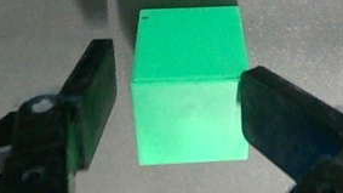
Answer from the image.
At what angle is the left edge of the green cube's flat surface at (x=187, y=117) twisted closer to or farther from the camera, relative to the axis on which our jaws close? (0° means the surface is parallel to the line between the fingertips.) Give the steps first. Normal (right, down, forward): [0.01, 0.61, -0.79]
Line between the fingertips: [1.00, 0.00, -0.09]
Result: 5 deg closer.
